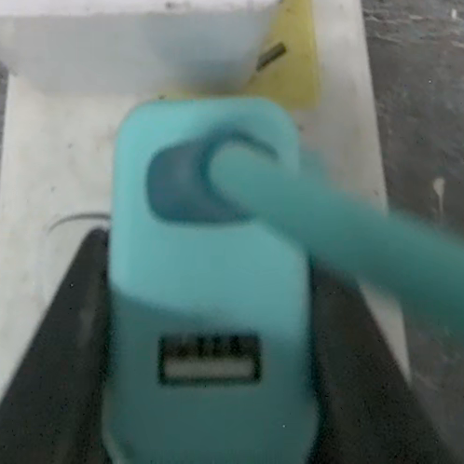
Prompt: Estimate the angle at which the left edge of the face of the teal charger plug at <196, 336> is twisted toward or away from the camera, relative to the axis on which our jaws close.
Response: Away by 2 degrees

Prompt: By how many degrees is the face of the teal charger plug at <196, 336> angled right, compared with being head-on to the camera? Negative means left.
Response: -3

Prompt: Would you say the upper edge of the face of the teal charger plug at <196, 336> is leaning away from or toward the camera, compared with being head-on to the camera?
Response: Toward

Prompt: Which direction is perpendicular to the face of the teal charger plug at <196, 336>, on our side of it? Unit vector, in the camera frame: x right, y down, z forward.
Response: x=0.00, y=0.15, z=-0.99

